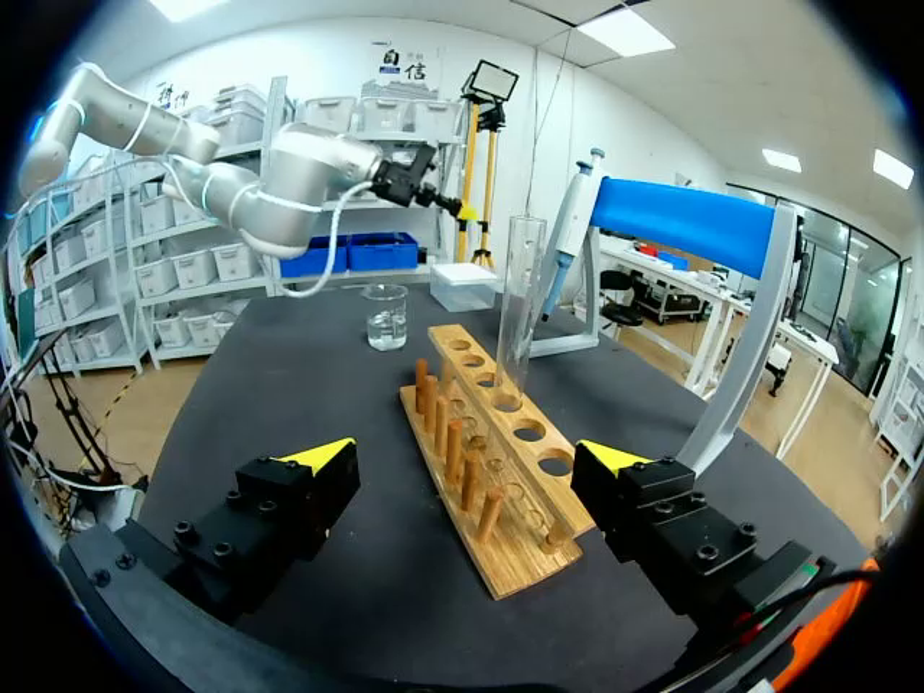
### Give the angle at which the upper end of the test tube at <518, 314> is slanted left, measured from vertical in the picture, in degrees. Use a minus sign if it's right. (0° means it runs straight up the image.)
-8

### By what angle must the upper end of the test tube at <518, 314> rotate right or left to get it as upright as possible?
0 degrees

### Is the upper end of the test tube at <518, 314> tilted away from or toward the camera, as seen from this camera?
toward the camera

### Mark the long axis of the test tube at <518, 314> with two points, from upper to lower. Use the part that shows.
<529, 217> and <503, 411>

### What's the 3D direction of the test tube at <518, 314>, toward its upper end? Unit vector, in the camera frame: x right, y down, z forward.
(0.03, -0.84, -0.54)

